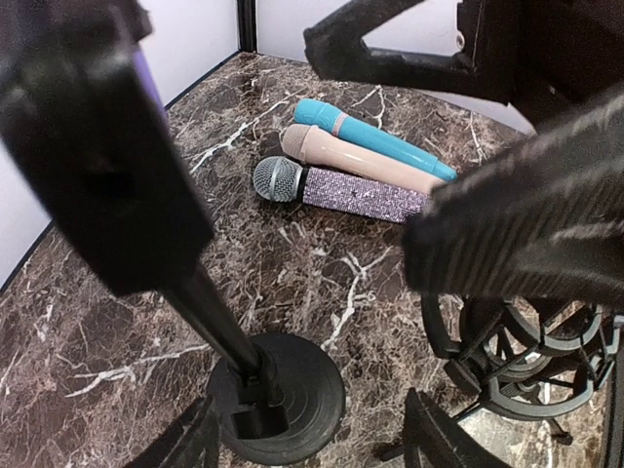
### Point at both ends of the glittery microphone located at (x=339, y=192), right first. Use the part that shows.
(x=425, y=212) and (x=253, y=174)

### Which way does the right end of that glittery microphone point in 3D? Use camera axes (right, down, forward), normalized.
x=0.98, y=0.21, z=0.00

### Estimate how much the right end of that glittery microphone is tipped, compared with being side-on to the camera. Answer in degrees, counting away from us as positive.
3

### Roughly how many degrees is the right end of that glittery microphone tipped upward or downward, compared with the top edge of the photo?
12° down

